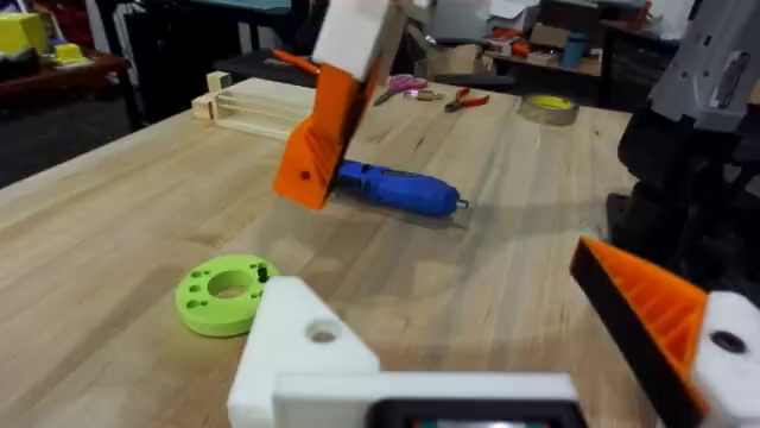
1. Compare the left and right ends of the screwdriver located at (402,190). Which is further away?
Left.
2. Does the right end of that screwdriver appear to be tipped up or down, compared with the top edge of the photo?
Down.
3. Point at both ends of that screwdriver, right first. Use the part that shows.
(467,208) and (337,173)
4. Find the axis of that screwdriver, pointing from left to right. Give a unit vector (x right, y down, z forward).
[0.91, 0.26, -0.33]
